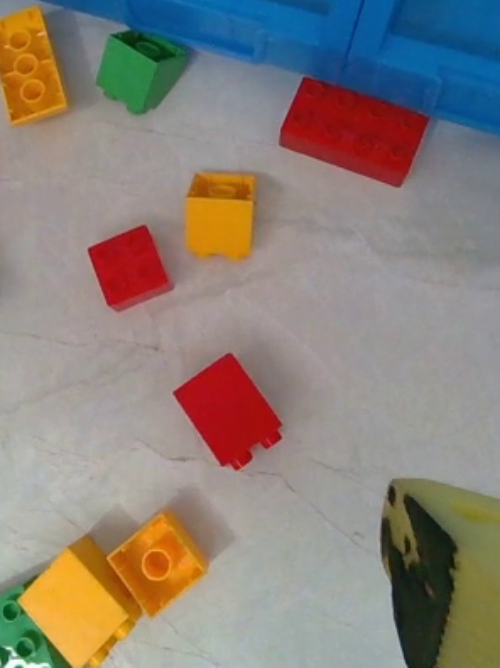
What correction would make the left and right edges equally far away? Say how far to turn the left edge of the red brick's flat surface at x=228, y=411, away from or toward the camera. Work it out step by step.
Normal (right, down, forward): [0.01, -0.13, -0.99]
Result: Turn it toward the camera by 1°.
